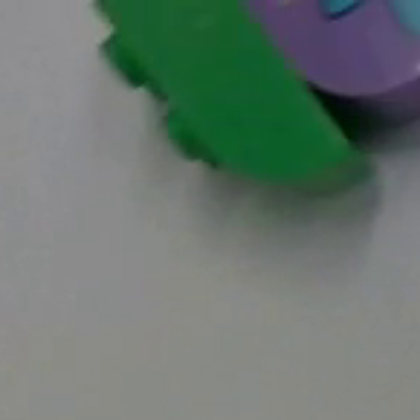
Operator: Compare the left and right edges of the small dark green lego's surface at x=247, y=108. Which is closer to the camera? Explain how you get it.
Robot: Normal (right, down, forward): x=-0.28, y=-0.03, z=-0.96
Result: the right edge
